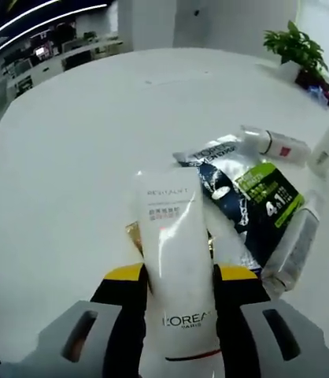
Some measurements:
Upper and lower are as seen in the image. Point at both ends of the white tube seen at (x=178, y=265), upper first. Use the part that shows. (x=164, y=170) and (x=192, y=357)
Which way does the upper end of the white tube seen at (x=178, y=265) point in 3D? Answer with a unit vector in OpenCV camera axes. [-0.13, -0.98, 0.15]
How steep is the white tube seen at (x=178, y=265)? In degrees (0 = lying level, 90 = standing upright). 25 degrees.
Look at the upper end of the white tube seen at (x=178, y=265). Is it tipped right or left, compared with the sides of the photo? Left.
